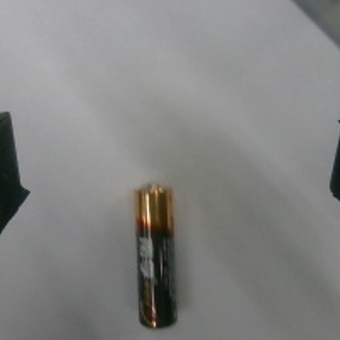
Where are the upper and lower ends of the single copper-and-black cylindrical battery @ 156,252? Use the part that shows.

154,185 and 158,327

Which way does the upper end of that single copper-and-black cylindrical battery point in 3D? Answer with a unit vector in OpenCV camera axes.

[-0.03, -1.00, -0.02]

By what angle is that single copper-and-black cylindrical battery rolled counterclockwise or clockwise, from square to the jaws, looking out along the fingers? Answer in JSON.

{"direction": "CCW", "degrees": 2}

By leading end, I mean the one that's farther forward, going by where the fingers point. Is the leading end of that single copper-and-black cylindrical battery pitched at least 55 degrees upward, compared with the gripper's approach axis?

yes

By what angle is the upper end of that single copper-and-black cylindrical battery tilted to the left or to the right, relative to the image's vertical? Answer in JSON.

{"direction": "left", "degrees": 2}

